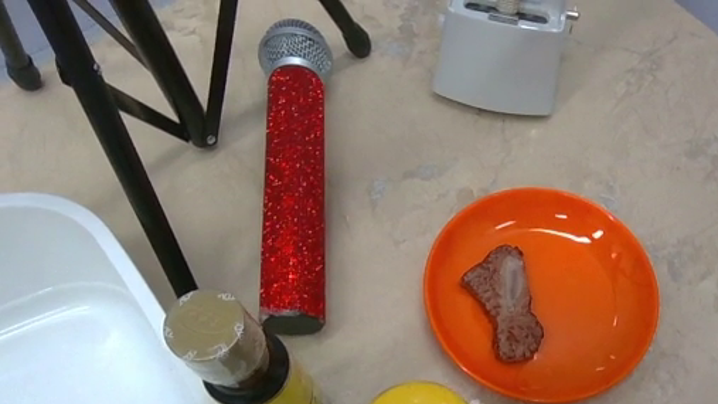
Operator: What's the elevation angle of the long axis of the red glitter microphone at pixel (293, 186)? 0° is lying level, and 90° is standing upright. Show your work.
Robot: Ends: lower (294, 333); upper (293, 19)
Axis, upper to lower (right, down, forward): (0.02, 0.84, -0.55)
Up: (-0.10, -0.57, -0.81)
Result: 2 degrees
